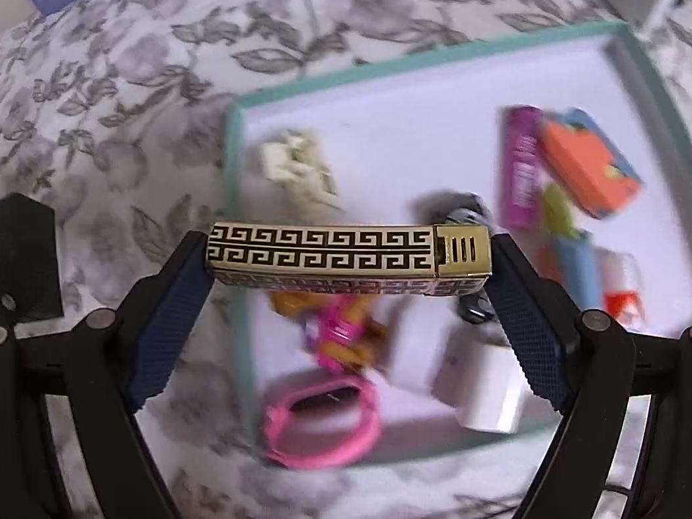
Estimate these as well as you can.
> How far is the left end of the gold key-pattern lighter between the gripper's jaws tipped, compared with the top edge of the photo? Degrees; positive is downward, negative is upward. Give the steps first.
Ends: left (205, 252); right (491, 259)
Result: -1
